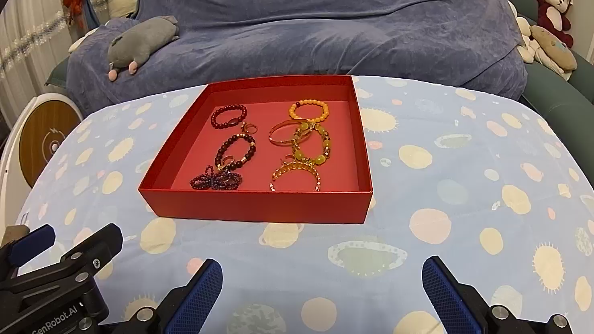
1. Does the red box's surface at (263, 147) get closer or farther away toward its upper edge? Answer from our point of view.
farther away
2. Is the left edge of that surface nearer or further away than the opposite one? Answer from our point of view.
further away
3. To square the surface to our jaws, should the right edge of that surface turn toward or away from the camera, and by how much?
0°
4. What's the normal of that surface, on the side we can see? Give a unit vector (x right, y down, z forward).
[-0.08, -0.70, -0.71]
